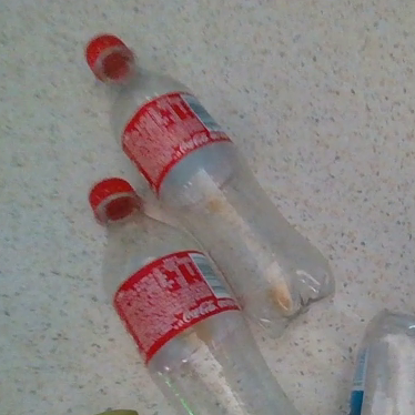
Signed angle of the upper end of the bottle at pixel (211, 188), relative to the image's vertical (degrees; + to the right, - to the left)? -37
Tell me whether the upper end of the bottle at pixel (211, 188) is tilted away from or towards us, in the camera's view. Away from us
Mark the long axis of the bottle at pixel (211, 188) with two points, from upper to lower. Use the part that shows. (97, 35) and (305, 315)
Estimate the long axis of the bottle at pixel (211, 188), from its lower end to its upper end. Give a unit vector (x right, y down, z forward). x=-0.53, y=-0.75, z=0.40
